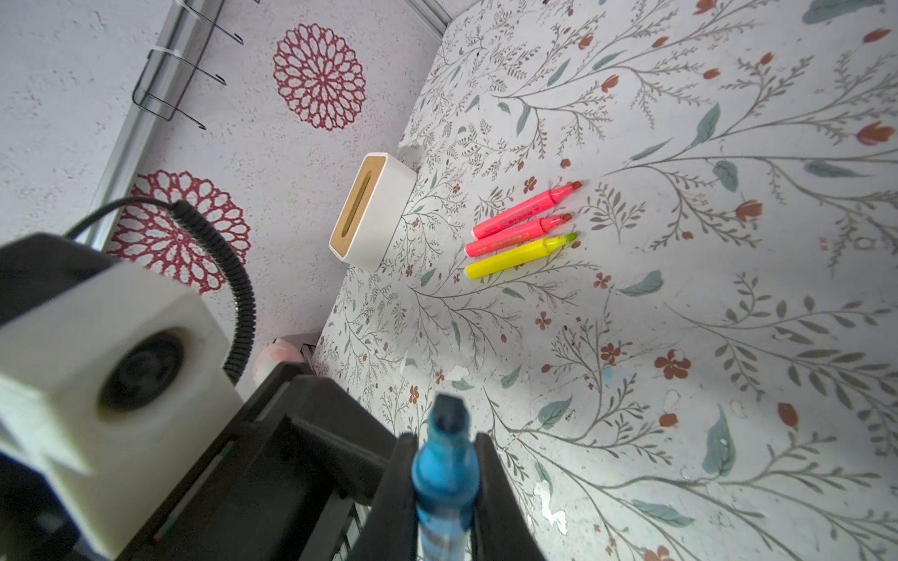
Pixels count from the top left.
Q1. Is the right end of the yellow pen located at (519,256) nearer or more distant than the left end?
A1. nearer

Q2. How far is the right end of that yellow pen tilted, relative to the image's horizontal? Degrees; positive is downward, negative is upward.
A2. -19

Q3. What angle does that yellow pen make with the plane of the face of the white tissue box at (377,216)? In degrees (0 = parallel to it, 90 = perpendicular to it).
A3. 58°

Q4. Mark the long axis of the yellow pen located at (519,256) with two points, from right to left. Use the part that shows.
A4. (576,236) and (466,274)

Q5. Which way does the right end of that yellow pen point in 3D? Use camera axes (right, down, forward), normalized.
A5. x=0.67, y=-0.22, z=-0.71

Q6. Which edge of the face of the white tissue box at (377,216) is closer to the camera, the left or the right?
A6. left

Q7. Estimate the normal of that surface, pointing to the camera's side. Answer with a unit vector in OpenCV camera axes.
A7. x=0.50, y=0.29, z=-0.82

